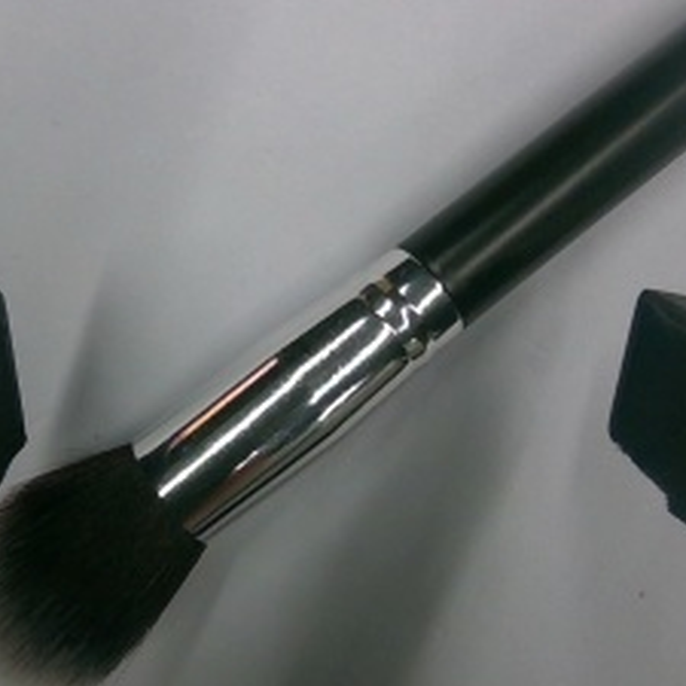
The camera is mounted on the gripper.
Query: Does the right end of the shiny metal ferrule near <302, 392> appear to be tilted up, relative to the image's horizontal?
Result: yes
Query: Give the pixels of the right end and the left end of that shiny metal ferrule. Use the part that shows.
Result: <438, 281> and <166, 503>
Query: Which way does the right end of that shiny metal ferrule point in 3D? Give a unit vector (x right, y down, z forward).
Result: (0.77, -0.63, 0.14)
